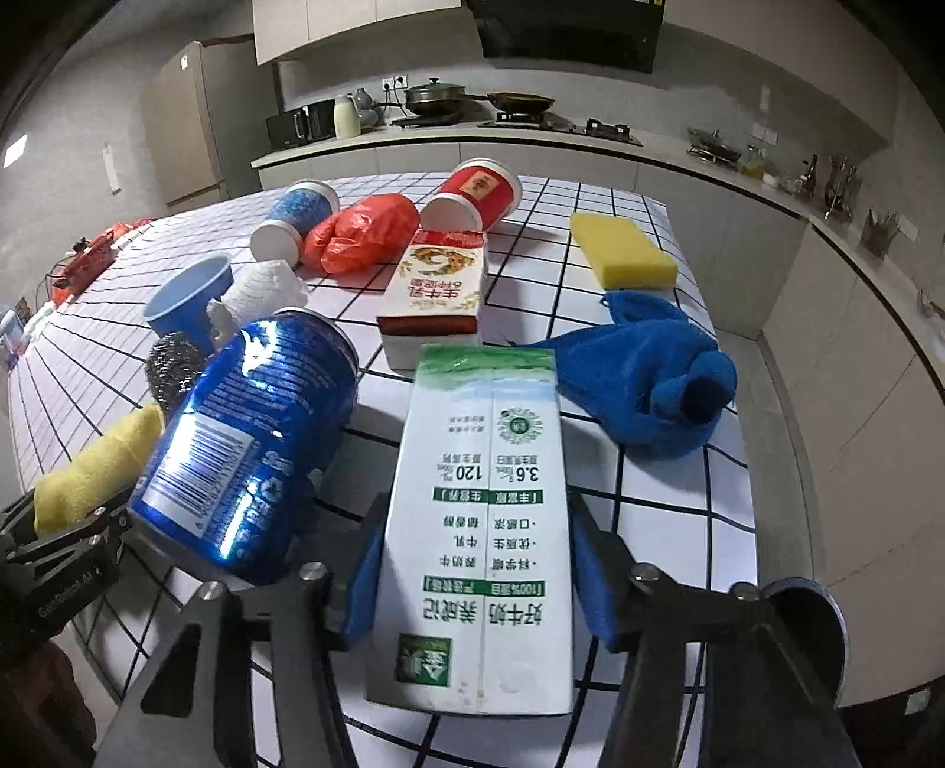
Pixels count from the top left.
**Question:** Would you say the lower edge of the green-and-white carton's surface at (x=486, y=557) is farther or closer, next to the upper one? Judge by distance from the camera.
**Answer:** Closer.

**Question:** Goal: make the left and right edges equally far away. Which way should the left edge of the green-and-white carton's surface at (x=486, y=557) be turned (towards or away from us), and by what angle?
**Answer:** 0°.

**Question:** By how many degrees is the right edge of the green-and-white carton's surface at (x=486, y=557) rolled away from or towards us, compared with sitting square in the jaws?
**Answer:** Towards by 1°.

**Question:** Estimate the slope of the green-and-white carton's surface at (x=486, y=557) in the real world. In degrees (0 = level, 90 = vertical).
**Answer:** 0°.

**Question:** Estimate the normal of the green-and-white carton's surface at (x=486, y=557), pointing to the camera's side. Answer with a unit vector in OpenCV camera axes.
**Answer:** [-0.03, -0.68, -0.73]

